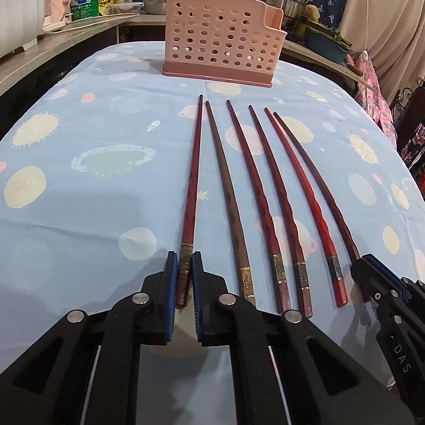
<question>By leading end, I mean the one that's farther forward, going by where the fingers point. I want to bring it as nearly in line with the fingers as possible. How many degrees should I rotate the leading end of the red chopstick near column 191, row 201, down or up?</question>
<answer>turn it down by 39°</answer>
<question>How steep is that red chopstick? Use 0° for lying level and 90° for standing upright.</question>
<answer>0°</answer>
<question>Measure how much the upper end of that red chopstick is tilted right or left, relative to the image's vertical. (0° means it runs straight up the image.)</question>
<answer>right by 6°</answer>
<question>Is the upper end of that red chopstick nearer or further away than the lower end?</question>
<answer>further away</answer>
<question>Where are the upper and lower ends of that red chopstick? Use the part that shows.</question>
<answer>column 200, row 94 and column 180, row 308</answer>
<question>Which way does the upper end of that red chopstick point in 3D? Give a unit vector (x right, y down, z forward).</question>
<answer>[0.02, -0.84, 0.54]</answer>
